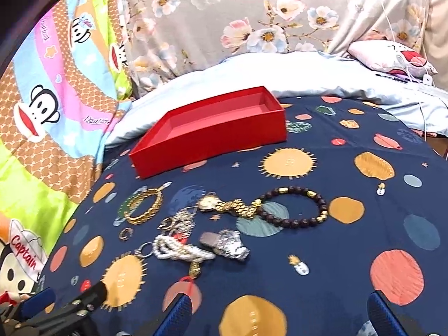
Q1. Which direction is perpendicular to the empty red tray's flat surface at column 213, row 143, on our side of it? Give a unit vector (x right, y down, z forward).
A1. (-0.03, 0.54, -0.84)

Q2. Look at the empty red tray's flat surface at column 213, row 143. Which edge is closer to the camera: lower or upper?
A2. upper

